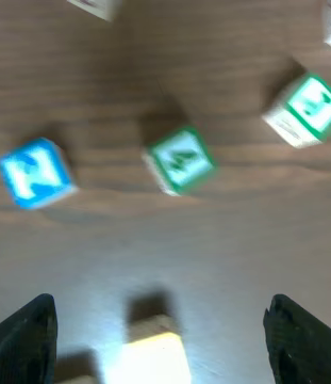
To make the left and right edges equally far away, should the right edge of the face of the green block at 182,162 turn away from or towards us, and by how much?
turn it 6° towards us
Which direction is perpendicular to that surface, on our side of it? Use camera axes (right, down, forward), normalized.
x=0.06, y=0.05, z=-1.00
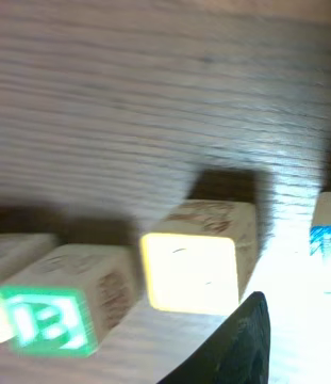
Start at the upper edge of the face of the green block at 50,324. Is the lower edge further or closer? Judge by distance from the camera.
further
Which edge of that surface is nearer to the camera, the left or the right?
the right edge
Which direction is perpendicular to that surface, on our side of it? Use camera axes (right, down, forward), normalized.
x=-0.45, y=0.29, z=-0.84
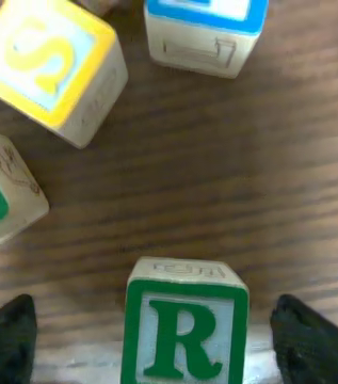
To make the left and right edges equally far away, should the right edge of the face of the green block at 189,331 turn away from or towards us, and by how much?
turn it 3° towards us
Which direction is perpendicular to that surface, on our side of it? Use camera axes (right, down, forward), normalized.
x=0.00, y=-0.05, z=-1.00
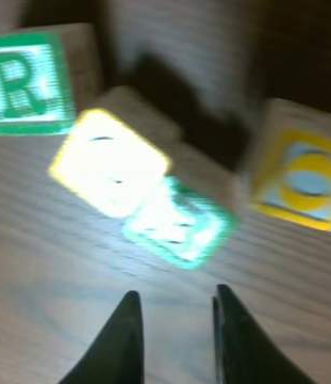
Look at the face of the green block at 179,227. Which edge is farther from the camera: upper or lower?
the lower edge
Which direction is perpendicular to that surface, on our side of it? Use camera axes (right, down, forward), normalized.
x=-0.14, y=0.45, z=-0.88
